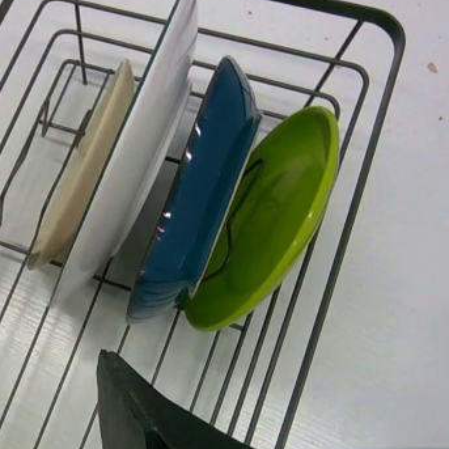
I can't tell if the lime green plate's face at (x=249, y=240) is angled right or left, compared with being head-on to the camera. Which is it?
Left
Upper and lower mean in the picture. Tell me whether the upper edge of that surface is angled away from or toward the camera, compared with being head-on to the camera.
Away from the camera
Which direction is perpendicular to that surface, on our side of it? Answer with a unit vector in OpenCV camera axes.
[-0.84, -0.45, -0.31]
